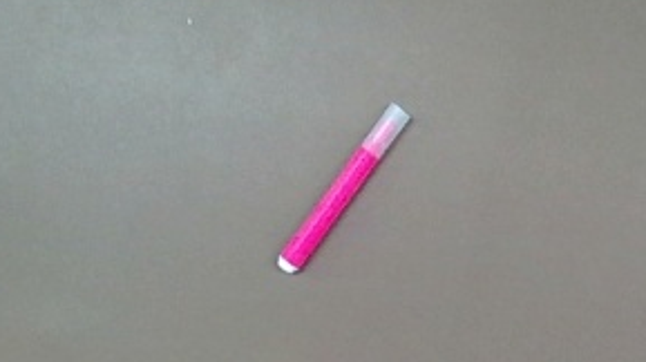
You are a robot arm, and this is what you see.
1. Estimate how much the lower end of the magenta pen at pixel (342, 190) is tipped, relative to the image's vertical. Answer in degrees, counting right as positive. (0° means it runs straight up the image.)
-37
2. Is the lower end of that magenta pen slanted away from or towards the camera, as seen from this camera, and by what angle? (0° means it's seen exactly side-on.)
1 degree towards
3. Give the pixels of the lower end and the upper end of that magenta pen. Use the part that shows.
(283, 271) and (403, 109)
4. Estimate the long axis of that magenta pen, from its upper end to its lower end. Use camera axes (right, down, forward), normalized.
(-0.60, 0.80, -0.01)
